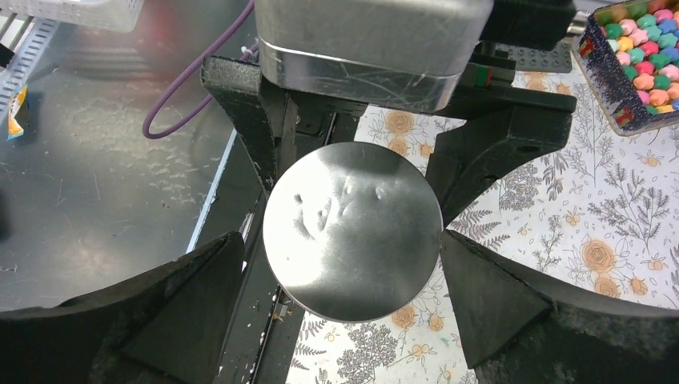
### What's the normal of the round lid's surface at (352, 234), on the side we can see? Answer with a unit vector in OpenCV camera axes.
[0.02, -0.20, -0.98]

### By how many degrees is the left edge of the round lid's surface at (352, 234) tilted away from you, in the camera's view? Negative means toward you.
-3

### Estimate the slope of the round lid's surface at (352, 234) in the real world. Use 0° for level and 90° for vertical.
6°.

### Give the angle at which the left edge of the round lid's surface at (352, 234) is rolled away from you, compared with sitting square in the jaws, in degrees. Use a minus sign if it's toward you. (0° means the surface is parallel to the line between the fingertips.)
-2

